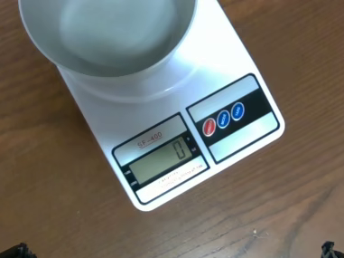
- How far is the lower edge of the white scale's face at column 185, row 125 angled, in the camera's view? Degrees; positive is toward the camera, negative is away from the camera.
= 7
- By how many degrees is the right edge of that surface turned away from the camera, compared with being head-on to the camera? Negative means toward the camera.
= 6
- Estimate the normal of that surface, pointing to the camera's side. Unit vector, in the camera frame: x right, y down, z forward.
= [0.05, -0.11, -0.99]
